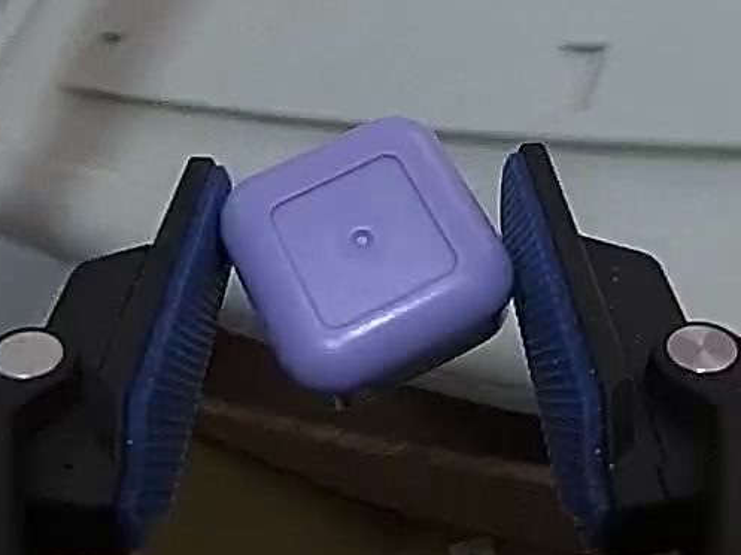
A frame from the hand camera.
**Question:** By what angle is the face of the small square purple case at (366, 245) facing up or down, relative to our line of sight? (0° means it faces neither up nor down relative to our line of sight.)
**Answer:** 18° up.

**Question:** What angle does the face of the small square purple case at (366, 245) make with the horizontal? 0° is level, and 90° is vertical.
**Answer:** 24°.

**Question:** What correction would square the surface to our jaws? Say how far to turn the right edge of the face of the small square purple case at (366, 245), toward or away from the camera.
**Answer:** Turn it 6° away from the camera.

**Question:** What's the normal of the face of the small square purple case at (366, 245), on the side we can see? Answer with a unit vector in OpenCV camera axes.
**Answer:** x=-0.11, y=-0.28, z=-0.95

